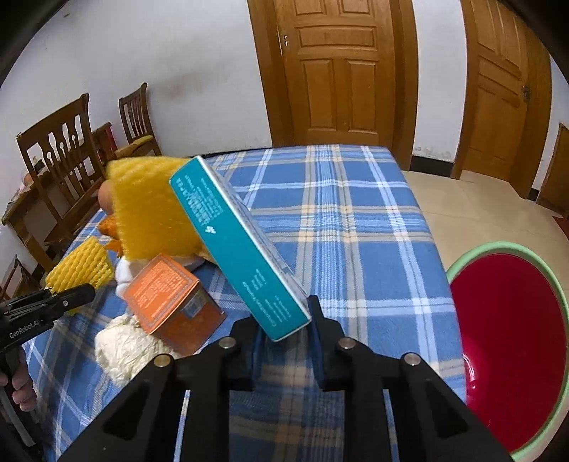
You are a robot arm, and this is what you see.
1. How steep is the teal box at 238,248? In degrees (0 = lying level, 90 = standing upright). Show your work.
Ends: upper 186,162; lower 296,332
Axis, lower to upper (right, down, forward): (-0.56, -0.83, 0.08)
Up: (-0.15, -0.72, -0.68)
Result: 39°.
